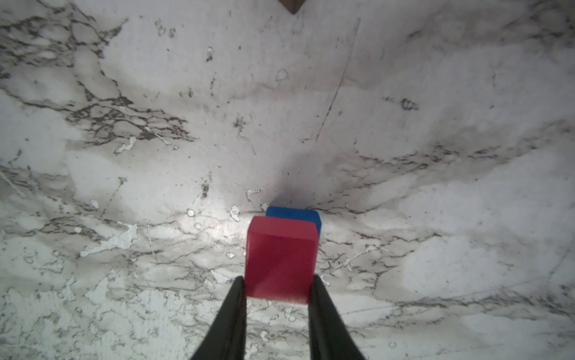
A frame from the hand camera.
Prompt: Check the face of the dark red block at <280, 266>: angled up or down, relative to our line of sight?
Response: Down.

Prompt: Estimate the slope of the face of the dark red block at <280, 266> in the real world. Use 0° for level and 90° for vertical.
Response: 4 deg.

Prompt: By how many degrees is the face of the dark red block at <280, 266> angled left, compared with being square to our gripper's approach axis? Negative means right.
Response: 2

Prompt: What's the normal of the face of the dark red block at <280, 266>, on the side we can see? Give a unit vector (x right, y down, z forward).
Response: [0.01, 0.26, -0.96]

